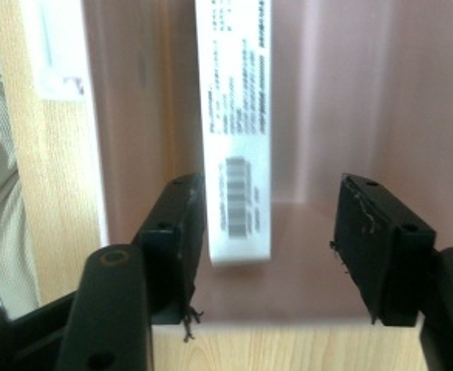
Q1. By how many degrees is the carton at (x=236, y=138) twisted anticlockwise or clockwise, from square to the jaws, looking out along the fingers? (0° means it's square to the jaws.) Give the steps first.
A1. Ends: upper (x=235, y=0); lower (x=237, y=264)
Axis, lower to upper (right, down, forward): [-0.02, -0.96, -0.28]
Fingers: [0.03, -0.31, 0.95]
Result: Anticlockwise by 1 degree.

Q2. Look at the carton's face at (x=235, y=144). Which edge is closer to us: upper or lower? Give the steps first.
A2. Normal (right, down, forward): [0.00, 0.28, -0.96]
Result: Upper.

